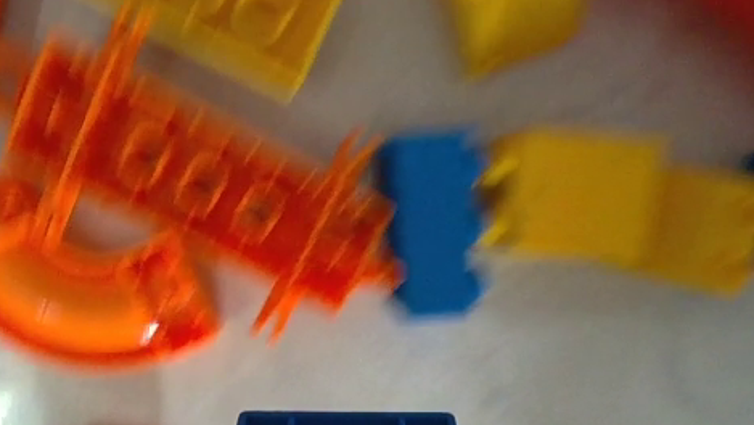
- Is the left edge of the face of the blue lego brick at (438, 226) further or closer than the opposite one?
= closer
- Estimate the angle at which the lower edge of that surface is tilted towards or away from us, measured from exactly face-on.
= 3 degrees away
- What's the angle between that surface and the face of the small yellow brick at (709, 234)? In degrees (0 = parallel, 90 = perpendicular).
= 4 degrees
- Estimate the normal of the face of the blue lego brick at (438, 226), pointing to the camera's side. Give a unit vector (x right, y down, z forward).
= (0.11, 0.03, -0.99)
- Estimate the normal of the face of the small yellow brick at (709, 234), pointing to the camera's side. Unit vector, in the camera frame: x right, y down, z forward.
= (0.07, 0.08, -0.99)
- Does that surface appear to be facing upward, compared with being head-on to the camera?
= no
